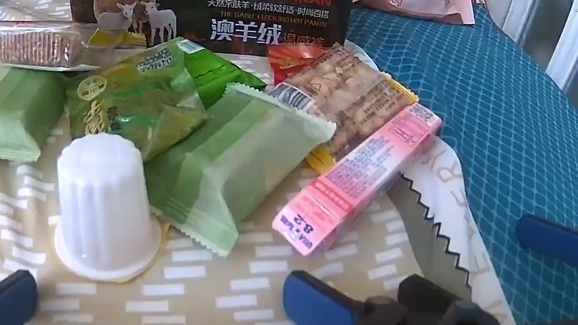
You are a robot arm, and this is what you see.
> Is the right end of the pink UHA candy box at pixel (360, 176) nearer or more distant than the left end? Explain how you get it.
Ends: right (429, 105); left (285, 243)
Axis, left to right (right, down, forward): x=0.63, y=-0.44, z=0.64
Result: More distant.
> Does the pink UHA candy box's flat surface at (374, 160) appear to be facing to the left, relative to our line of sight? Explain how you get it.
Normal (right, down, forward): x=0.21, y=-0.71, z=-0.67
Result: No.
